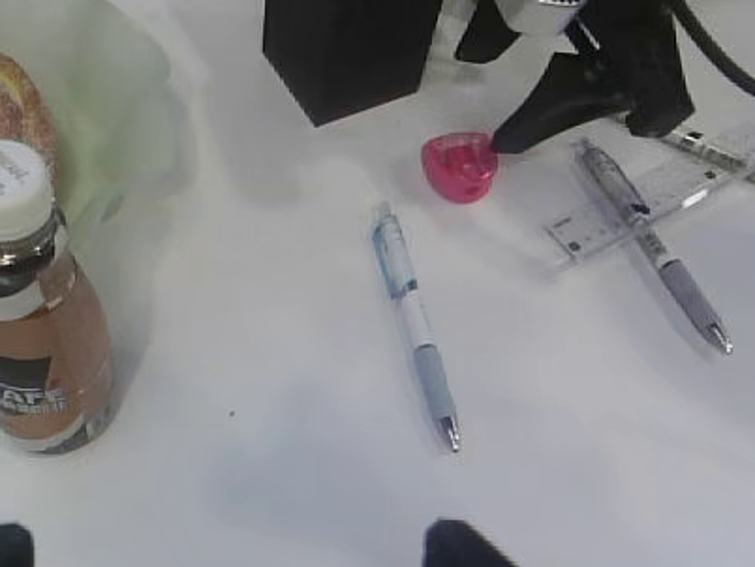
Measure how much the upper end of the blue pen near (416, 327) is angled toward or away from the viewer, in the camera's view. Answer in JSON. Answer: {"direction": "away", "degrees": 30}
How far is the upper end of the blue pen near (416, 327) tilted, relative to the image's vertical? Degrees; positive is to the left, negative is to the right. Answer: 18
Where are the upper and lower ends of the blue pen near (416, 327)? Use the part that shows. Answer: (376, 205) and (457, 451)
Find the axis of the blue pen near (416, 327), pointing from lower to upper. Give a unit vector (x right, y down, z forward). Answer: (-0.25, -0.80, 0.54)
